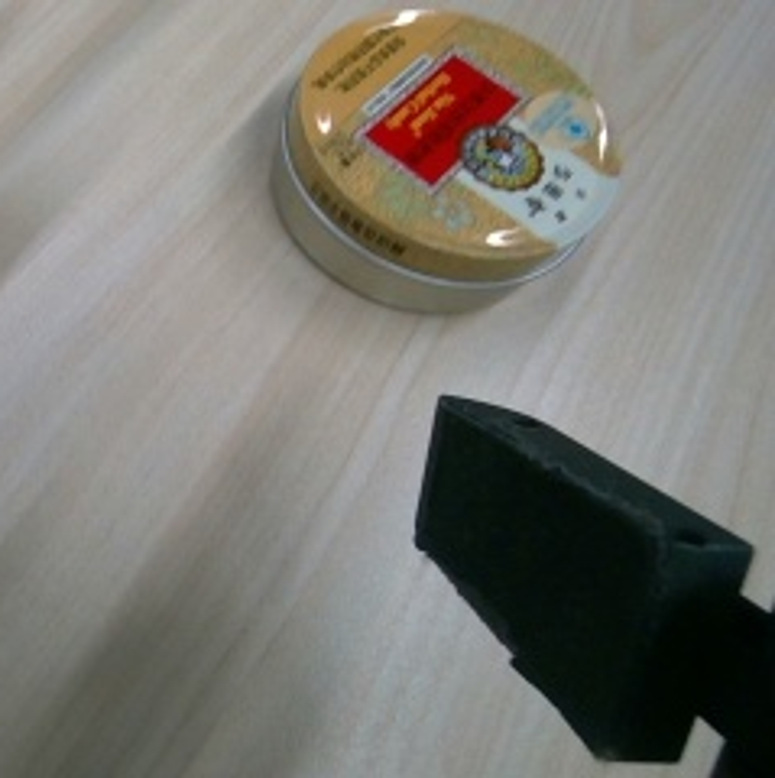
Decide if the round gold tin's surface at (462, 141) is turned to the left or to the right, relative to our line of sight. right
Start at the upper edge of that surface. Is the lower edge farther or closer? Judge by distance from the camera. closer
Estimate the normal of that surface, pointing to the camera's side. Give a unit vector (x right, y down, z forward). [0.41, -0.39, -0.83]
